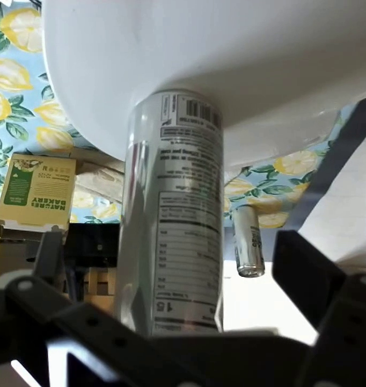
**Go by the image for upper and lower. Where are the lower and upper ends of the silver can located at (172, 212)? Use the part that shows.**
(166, 337) and (178, 91)

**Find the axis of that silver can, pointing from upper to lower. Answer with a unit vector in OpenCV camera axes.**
x=-0.03, y=0.87, z=-0.48

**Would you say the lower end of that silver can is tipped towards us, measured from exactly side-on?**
yes

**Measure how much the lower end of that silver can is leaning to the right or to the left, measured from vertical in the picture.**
left by 3°

